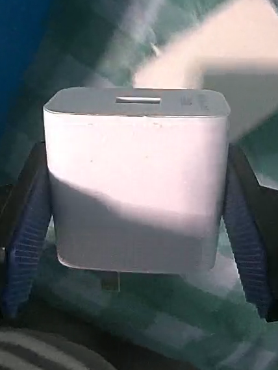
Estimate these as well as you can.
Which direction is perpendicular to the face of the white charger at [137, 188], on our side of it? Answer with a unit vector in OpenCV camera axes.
(-0.05, 0.47, -0.88)
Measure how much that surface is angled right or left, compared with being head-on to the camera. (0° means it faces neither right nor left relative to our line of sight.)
left by 4 degrees
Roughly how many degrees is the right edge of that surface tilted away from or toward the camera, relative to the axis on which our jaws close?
toward the camera by 4 degrees
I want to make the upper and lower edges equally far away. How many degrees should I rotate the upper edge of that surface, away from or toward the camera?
turn it away from the camera by 29 degrees
